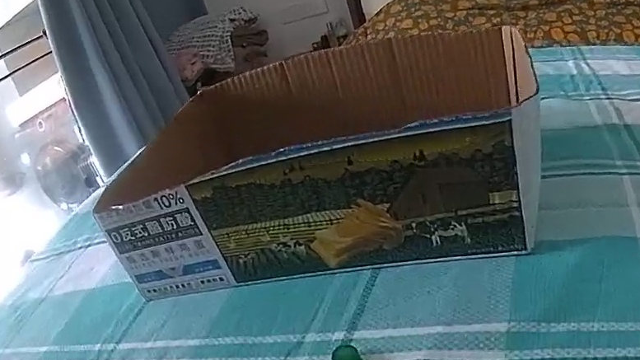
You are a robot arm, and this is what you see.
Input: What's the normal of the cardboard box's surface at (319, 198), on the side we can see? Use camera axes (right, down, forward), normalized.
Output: x=-0.23, y=0.49, z=-0.84
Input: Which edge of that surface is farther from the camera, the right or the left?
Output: Left.
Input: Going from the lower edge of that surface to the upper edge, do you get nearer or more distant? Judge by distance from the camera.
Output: Nearer.
